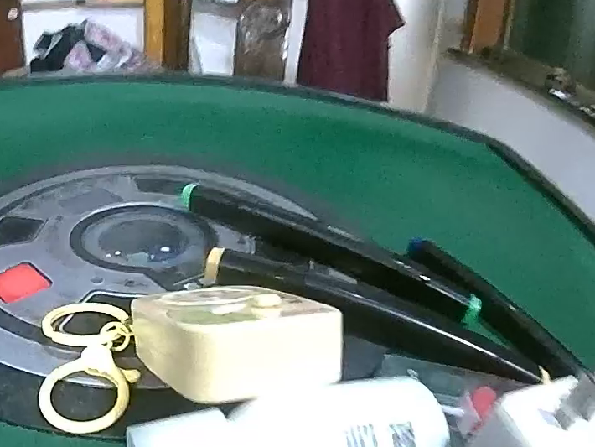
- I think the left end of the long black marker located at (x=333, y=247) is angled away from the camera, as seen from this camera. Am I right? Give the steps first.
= Ends: left (x=181, y=193); right (x=477, y=318)
Axis, right to left (right, down, forward): (-0.91, -0.33, 0.24)
Result: yep
